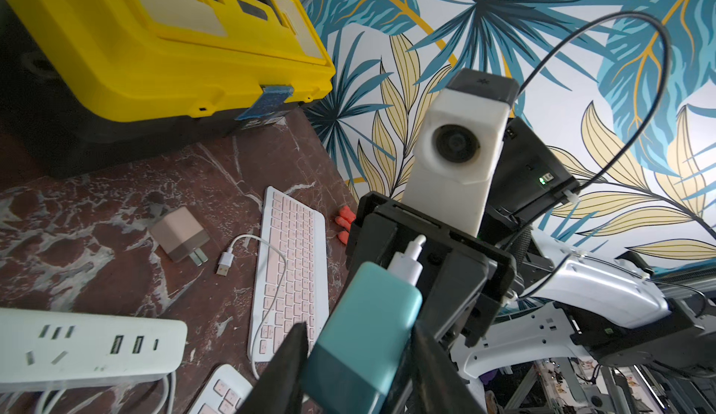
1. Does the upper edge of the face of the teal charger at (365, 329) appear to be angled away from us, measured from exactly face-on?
Yes.
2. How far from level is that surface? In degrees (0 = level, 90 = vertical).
50 degrees.
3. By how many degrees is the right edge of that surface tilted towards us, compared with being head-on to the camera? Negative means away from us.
-5
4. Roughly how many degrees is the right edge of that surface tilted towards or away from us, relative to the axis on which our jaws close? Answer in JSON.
{"direction": "away", "degrees": 4}
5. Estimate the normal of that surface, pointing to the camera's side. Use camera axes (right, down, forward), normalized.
[0.06, -0.57, -0.82]
